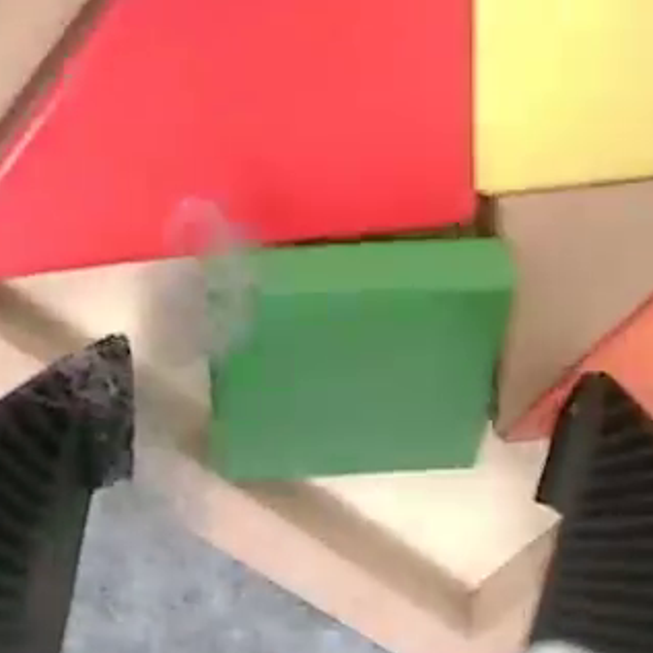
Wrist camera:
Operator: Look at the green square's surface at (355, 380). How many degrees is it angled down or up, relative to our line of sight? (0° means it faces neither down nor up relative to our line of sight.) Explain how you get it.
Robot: Normal (right, down, forward): x=0.09, y=0.64, z=-0.76
Result: Down by 44 degrees
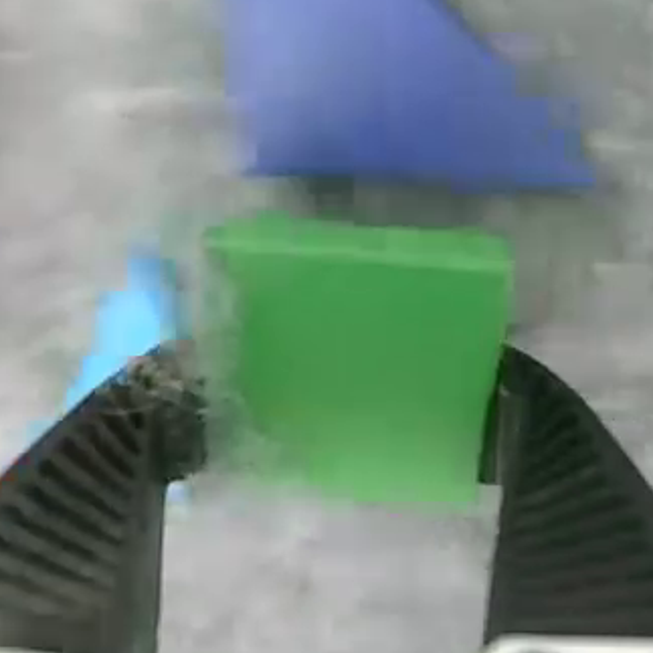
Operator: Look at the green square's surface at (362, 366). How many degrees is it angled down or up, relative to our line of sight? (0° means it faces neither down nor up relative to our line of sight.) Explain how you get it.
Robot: Normal (right, down, forward): x=-0.11, y=0.47, z=-0.88
Result: Down by 30 degrees
